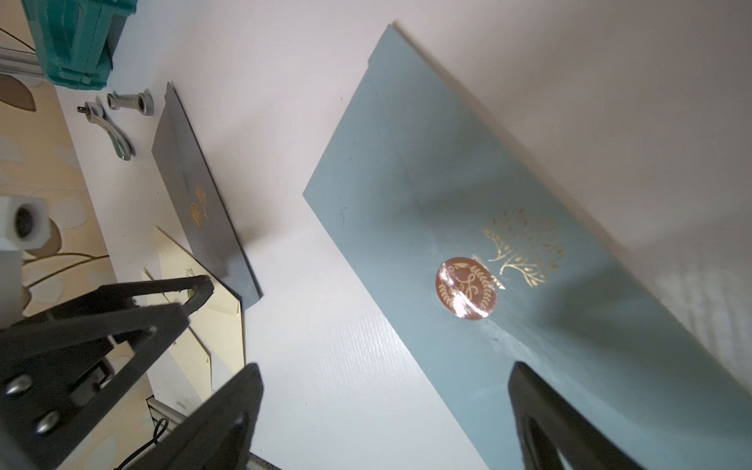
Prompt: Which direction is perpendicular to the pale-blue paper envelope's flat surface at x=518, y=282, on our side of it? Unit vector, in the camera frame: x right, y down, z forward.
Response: [-0.55, 0.21, -0.81]

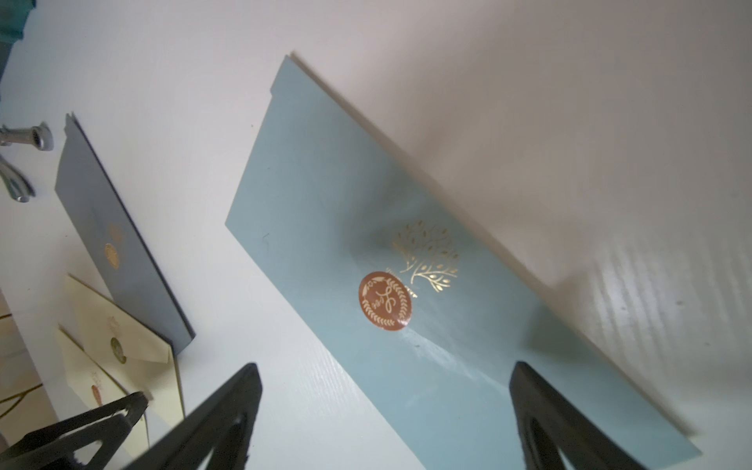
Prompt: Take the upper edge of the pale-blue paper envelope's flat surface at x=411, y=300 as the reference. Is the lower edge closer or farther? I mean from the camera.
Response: Farther.

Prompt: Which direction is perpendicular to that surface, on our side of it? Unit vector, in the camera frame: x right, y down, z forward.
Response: [-0.42, 0.21, -0.88]

